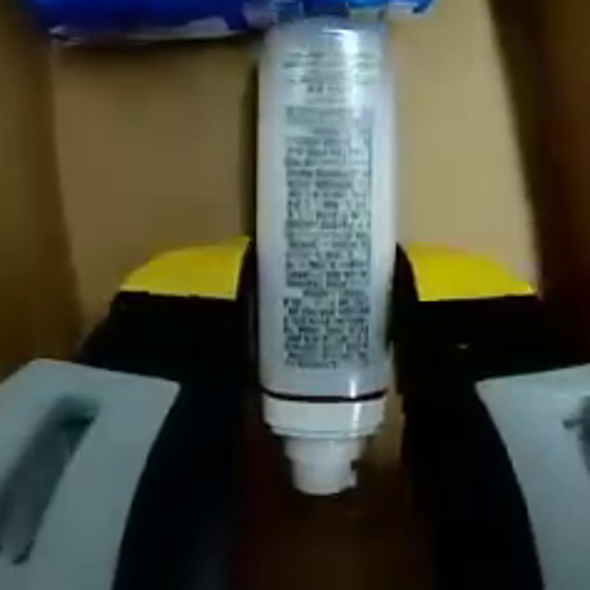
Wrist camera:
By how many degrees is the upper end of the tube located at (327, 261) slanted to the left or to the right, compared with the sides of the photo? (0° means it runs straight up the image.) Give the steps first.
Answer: Ends: upper (332, 21); lower (317, 494)
Result: To the right by 2 deg.
